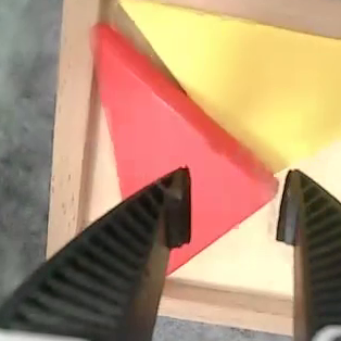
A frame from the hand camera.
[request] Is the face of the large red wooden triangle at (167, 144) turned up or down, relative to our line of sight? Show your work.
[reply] Normal (right, down, forward): (-0.30, 0.55, -0.78)
Result: down
